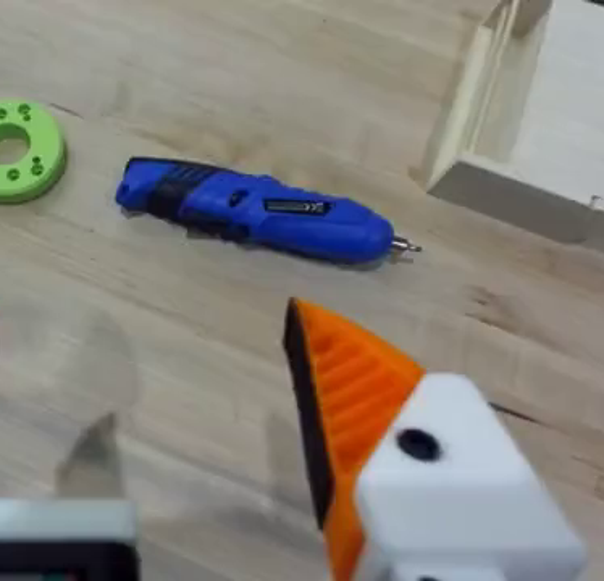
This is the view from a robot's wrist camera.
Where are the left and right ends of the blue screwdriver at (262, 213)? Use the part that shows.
(120, 178) and (419, 252)
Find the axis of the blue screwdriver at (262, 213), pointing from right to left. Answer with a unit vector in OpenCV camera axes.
x=-0.96, y=-0.26, z=-0.15
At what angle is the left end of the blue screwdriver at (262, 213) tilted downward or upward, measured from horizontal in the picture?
Upward by 14°
